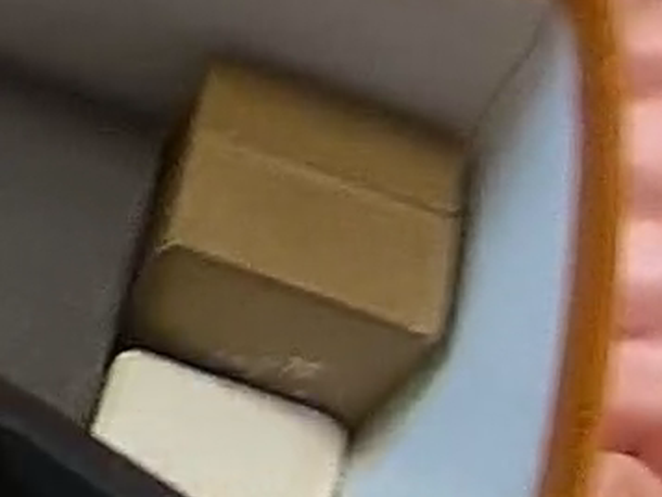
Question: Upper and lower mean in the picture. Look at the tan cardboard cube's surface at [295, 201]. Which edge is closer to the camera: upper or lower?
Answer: the lower edge

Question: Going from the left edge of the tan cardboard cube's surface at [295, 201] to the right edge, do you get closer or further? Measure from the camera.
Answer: further

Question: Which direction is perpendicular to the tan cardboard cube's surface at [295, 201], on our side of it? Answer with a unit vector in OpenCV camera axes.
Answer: x=0.34, y=-0.46, z=-0.82

